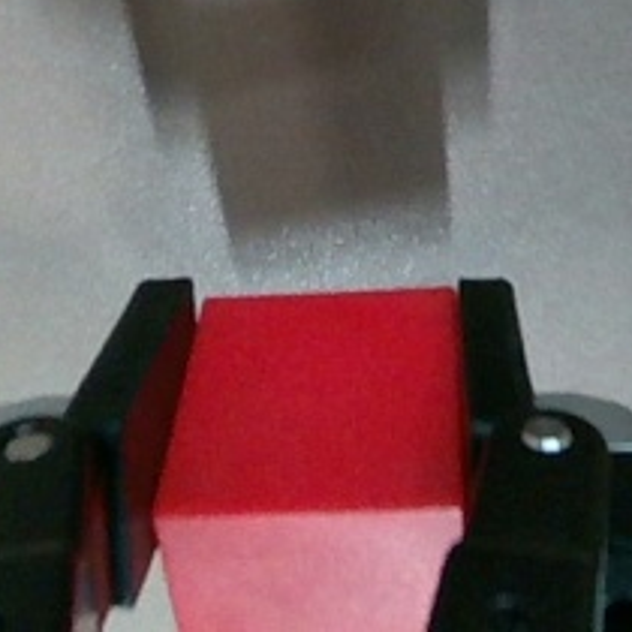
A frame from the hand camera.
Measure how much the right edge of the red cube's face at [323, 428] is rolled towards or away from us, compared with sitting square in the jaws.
2° towards us
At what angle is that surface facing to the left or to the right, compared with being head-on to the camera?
6° to the left
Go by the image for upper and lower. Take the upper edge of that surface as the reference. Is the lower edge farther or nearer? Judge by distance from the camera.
nearer
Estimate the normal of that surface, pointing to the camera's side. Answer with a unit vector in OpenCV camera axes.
(-0.07, -0.76, -0.65)
